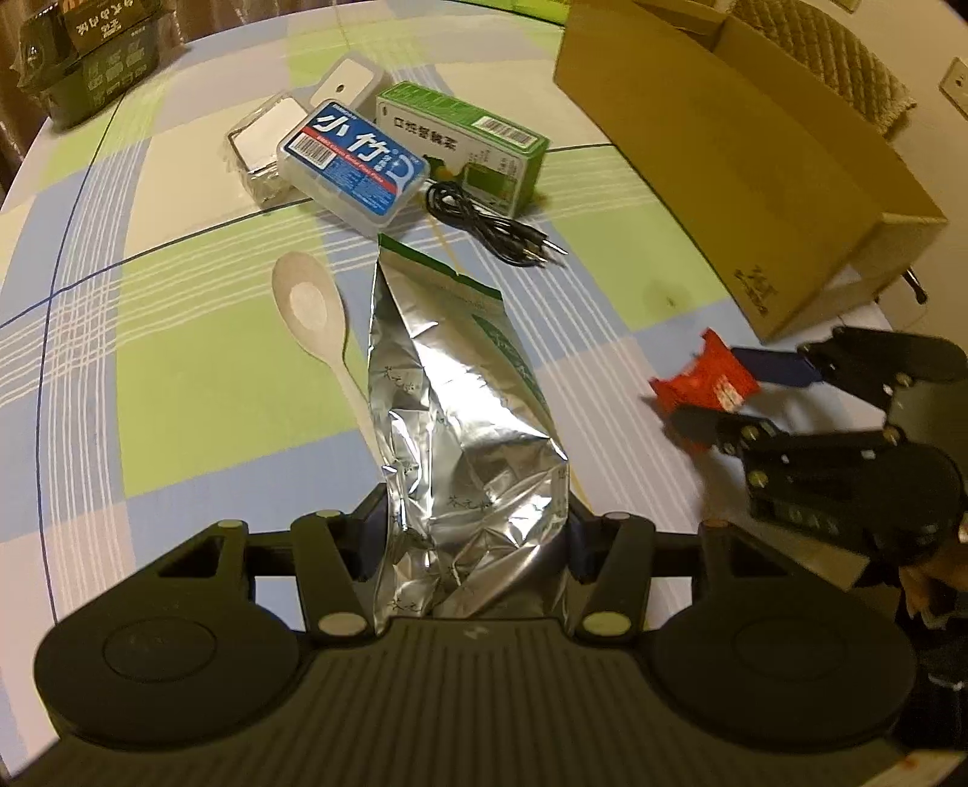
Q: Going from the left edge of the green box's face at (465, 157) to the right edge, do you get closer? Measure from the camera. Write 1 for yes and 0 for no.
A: 1
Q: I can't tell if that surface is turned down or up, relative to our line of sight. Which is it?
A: Down.
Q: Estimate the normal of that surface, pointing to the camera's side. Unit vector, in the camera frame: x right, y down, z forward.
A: [-0.51, 0.74, -0.43]
